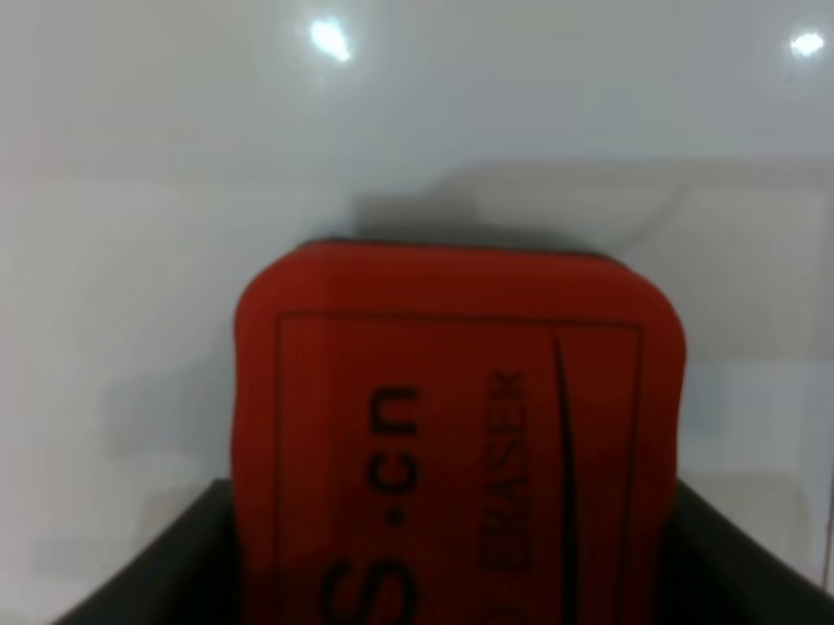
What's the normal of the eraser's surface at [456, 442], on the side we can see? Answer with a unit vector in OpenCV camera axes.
[0.02, 0.05, -1.00]
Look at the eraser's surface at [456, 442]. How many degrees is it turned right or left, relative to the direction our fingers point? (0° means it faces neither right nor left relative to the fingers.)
0°.
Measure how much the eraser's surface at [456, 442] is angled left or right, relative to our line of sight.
4° right.
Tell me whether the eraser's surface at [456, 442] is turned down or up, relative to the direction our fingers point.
Up.
